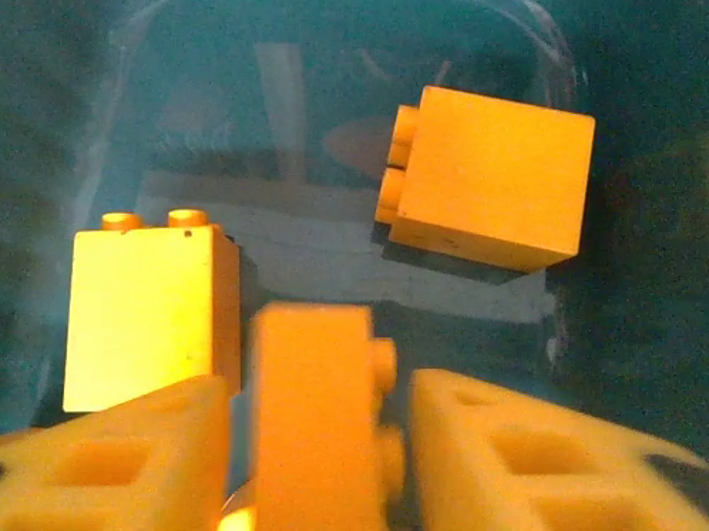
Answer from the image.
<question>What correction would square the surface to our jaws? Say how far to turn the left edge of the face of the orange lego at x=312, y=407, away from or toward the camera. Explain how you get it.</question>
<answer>Normal (right, down, forward): x=0.02, y=-0.36, z=-0.93
Line between the fingertips: x=1.00, y=-0.02, z=0.07
Result: Turn it toward the camera by 2°.</answer>
